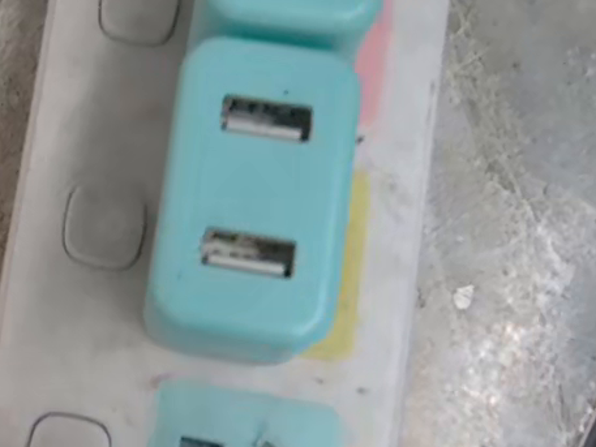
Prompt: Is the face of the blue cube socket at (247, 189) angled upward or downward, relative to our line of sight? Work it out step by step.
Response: Normal (right, down, forward): (0.16, -0.18, -0.97)
Result: upward

